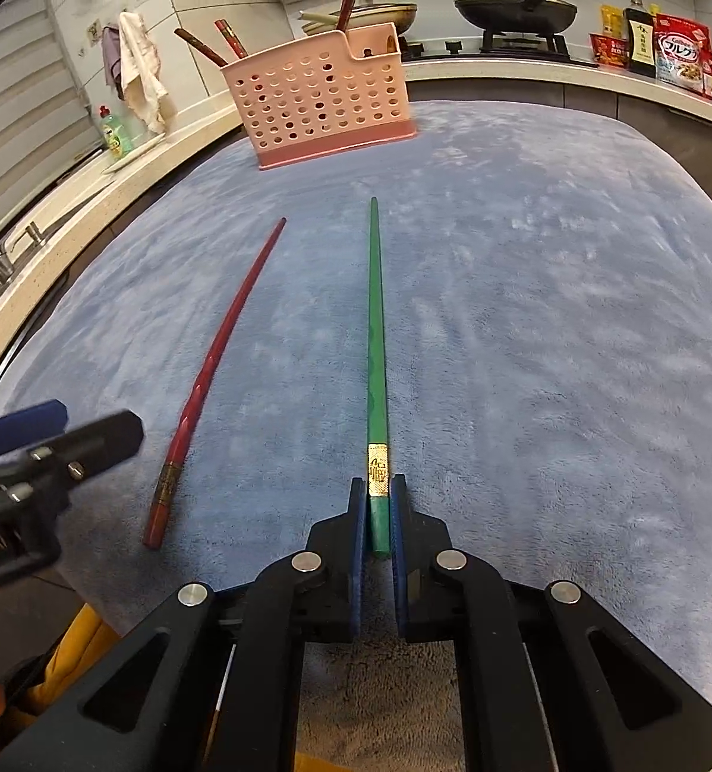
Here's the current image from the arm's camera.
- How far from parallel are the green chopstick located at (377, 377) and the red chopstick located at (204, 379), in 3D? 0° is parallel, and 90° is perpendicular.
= 7°
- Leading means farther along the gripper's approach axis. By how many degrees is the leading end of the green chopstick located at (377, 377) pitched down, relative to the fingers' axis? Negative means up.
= -41
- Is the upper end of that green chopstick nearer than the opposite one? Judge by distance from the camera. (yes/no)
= no
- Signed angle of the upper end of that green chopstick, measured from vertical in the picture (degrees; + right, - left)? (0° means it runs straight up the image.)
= -1
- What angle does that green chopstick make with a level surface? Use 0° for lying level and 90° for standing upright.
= 1°
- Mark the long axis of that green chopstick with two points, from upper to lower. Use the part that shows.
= (374, 198) and (380, 556)
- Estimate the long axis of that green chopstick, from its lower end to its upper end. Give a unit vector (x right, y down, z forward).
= x=0.02, y=-0.80, z=0.60
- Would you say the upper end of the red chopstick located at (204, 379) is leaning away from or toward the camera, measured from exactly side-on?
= away
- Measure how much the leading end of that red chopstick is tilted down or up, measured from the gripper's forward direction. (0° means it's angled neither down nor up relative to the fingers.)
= 43° up
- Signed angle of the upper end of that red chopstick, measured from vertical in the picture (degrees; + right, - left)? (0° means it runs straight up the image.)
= 22
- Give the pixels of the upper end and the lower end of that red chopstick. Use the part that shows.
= (284, 218) and (151, 549)
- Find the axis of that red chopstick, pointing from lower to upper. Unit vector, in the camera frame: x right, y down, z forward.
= x=0.13, y=-0.82, z=0.56
